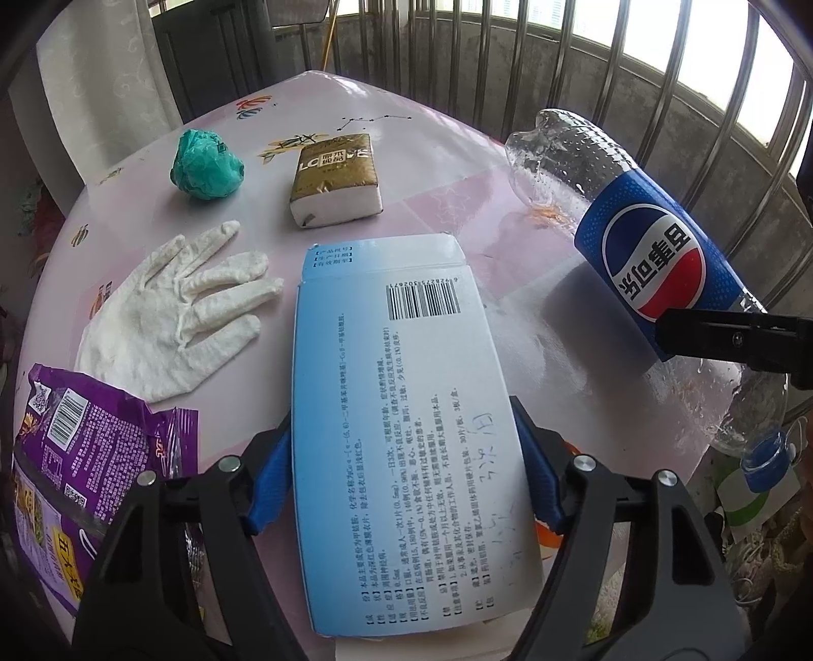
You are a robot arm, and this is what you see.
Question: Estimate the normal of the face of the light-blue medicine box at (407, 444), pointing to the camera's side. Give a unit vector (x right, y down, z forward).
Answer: [0.00, -0.53, -0.84]

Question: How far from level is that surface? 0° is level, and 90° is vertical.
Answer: 3°

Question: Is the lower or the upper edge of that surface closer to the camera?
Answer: lower

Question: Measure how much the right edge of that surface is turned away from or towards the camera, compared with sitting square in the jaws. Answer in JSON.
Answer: {"direction": "none", "degrees": 0}

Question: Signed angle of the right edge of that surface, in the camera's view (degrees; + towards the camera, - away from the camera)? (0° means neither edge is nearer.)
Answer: 0

